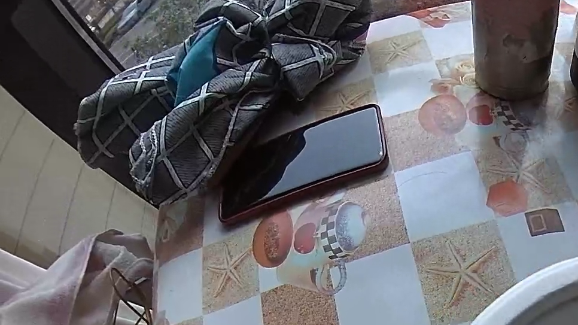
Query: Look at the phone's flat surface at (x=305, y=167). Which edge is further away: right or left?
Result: The left edge.
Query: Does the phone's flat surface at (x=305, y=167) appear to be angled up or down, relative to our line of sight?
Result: Up.
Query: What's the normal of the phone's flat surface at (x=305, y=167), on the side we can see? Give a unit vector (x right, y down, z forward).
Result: [-0.46, -0.57, -0.68]
